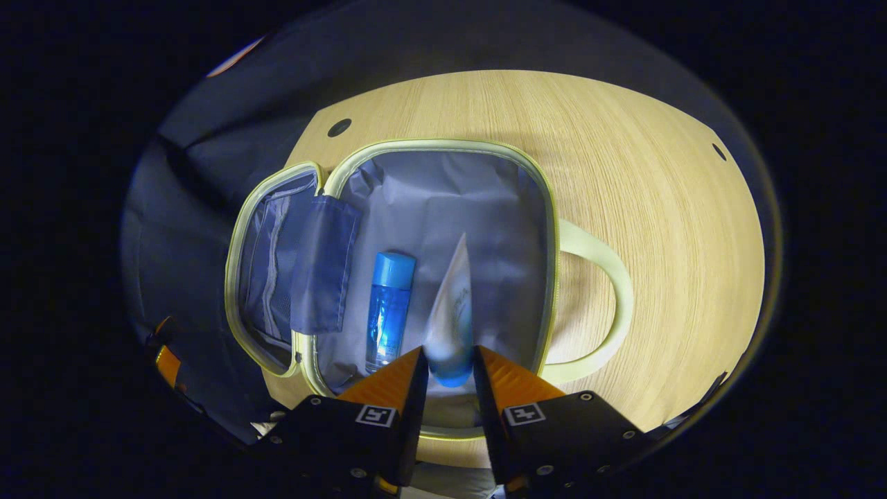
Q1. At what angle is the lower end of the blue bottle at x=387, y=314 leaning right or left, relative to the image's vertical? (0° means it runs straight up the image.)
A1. Left by 9 degrees

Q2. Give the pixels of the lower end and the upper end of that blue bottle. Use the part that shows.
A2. x=379, y=375 and x=399, y=254

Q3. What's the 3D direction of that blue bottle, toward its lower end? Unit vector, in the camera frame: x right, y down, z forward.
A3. (-0.17, 0.98, -0.12)

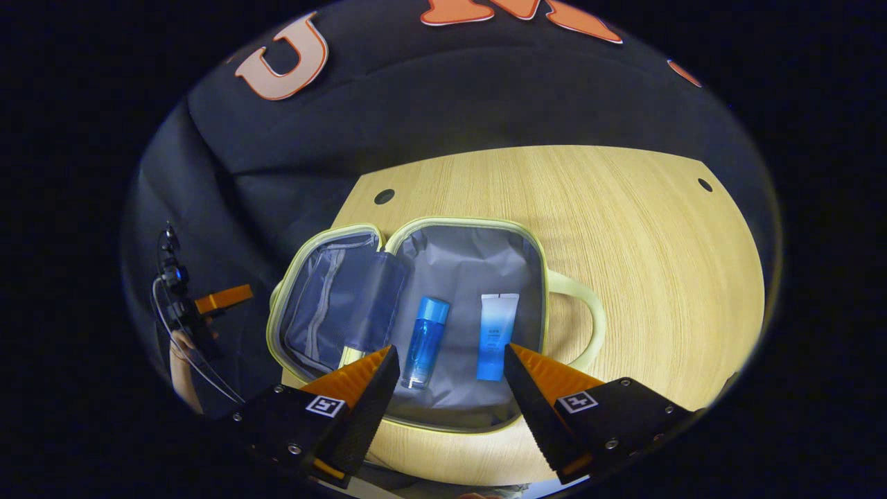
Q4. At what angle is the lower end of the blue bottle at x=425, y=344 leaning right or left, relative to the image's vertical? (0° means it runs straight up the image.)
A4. Left by 15 degrees

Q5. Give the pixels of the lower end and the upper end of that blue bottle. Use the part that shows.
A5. x=412, y=389 and x=437, y=298

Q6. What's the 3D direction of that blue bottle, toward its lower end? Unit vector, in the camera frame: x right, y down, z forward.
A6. (-0.22, 0.88, -0.41)

